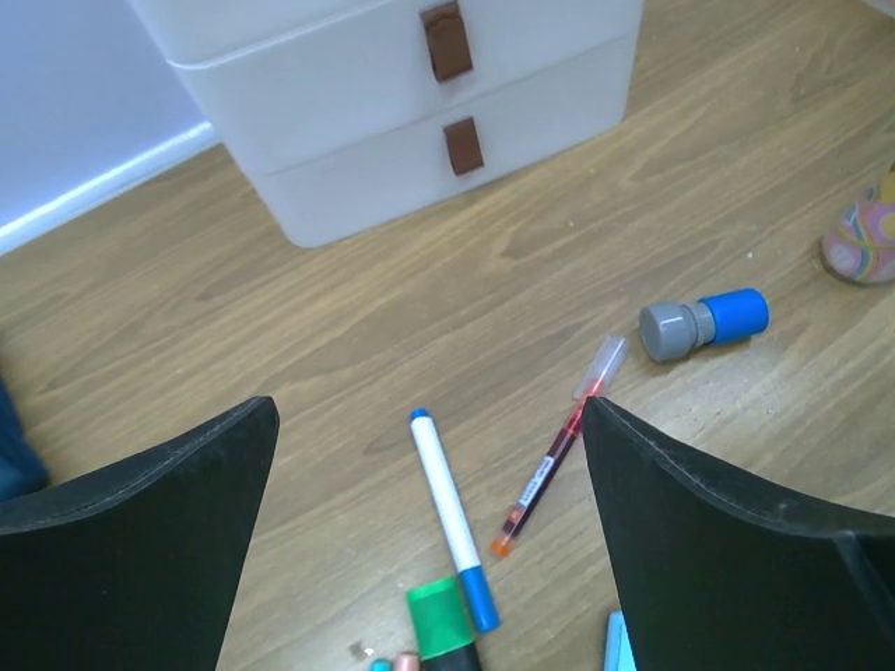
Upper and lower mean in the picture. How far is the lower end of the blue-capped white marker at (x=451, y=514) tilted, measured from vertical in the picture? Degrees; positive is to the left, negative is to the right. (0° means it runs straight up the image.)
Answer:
-18
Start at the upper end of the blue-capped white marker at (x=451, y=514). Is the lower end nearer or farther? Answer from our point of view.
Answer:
Nearer
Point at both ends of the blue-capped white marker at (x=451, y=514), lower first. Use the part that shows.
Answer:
(x=489, y=631) and (x=417, y=409)
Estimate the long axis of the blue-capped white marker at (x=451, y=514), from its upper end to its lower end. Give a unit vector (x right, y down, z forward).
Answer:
[0.31, 0.83, -0.46]
